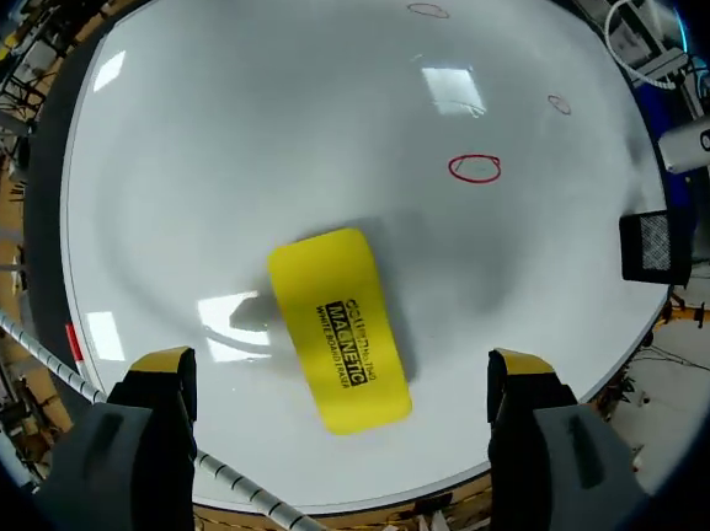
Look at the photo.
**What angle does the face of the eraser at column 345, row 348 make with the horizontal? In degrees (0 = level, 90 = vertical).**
1°

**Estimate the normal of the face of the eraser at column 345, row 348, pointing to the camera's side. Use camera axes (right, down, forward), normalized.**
[0.09, 0.03, -1.00]

